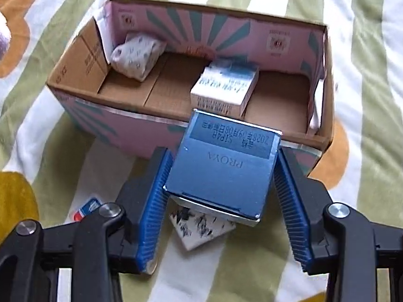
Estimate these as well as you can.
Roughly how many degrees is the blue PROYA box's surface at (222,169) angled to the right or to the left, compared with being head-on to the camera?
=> left by 2 degrees
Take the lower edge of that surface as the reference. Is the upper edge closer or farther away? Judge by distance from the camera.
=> farther away
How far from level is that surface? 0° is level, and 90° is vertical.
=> 1 degree
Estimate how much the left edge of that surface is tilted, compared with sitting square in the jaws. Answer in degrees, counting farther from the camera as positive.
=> 3
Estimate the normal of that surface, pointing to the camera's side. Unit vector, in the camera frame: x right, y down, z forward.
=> (-0.11, -0.34, -0.93)
